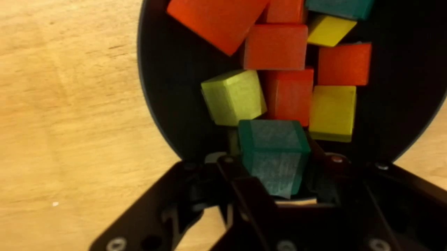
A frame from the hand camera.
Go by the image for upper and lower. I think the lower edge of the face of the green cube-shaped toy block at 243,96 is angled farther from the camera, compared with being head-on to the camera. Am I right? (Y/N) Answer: Y
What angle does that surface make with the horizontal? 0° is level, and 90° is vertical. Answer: 24°
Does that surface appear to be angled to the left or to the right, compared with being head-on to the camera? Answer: to the right
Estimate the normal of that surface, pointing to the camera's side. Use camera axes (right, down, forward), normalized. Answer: (0.42, 0.24, -0.88)
